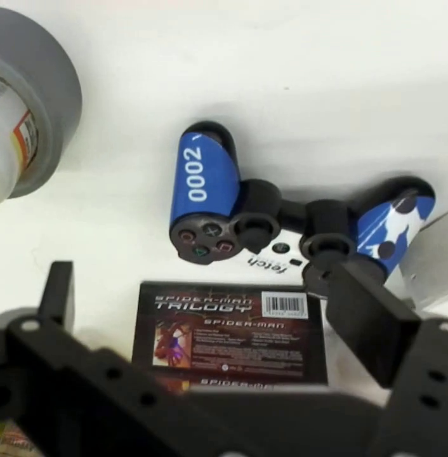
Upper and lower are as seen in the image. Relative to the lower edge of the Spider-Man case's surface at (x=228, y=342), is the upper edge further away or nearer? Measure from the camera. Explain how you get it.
Normal (right, down, forward): [-0.09, -0.57, -0.81]
Result: Further away
